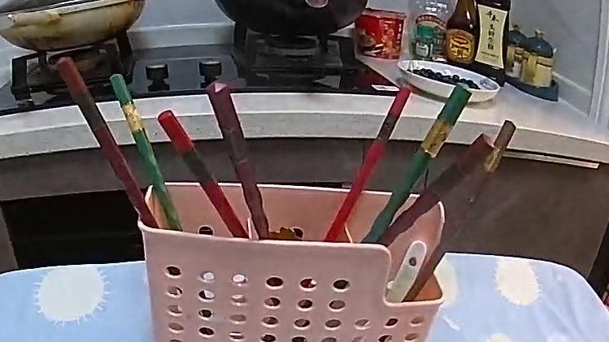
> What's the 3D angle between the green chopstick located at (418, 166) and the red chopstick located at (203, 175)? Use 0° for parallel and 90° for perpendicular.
46 deg
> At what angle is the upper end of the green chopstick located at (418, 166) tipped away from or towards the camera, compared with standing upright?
1 deg away
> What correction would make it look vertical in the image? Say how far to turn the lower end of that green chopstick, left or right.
turn it 32 deg right
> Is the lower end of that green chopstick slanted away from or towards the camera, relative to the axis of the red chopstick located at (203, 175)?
towards
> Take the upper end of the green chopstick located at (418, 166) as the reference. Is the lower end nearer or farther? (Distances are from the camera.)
farther
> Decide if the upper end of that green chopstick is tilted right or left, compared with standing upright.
right
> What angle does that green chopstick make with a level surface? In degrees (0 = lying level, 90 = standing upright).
69 deg
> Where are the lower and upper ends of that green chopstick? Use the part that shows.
(366, 244) and (465, 87)
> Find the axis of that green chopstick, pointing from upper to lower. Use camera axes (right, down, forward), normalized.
(-0.43, 0.79, 0.44)
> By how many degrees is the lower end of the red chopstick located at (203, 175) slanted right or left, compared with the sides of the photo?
32 deg right
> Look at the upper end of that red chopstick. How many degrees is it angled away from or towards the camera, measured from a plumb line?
7 deg towards
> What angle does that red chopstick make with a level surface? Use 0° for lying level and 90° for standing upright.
63 deg
